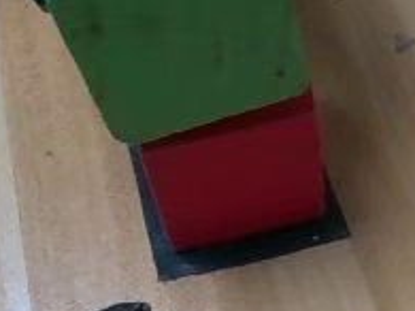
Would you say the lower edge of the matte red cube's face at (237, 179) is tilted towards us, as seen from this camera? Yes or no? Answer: No
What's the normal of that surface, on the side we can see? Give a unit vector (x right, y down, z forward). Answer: x=0.18, y=0.74, z=-0.65
